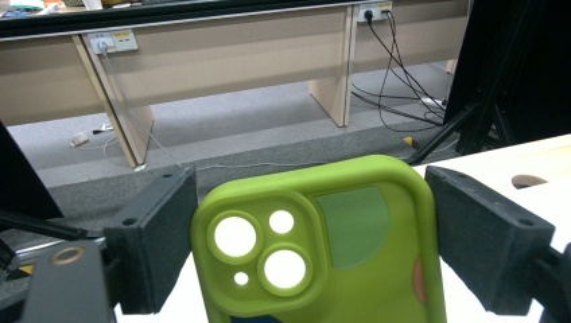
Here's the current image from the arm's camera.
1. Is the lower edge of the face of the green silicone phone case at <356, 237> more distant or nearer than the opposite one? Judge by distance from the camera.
More distant.
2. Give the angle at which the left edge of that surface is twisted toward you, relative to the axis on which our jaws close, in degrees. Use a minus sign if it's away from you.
1
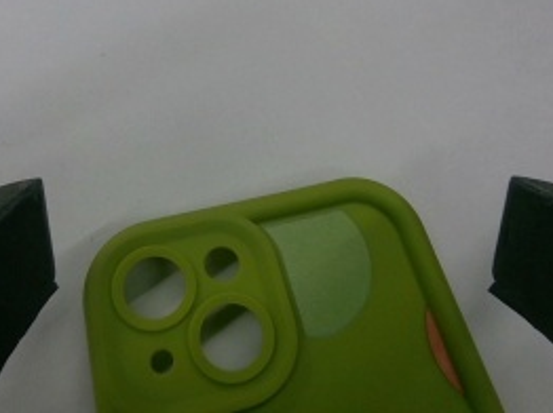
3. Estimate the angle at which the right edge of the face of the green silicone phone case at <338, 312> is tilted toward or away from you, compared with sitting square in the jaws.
Away by 4 deg.
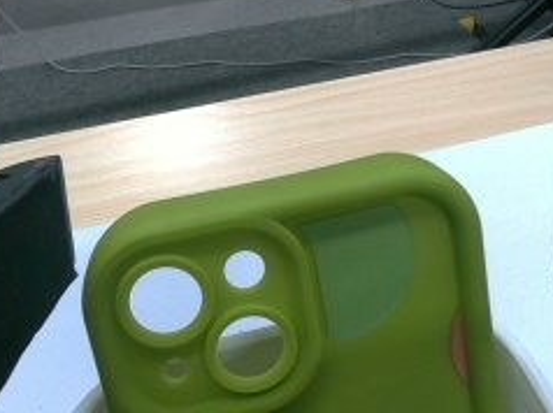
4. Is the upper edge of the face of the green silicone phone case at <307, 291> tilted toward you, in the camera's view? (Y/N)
Y
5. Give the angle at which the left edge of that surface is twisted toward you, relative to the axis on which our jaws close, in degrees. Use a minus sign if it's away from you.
8
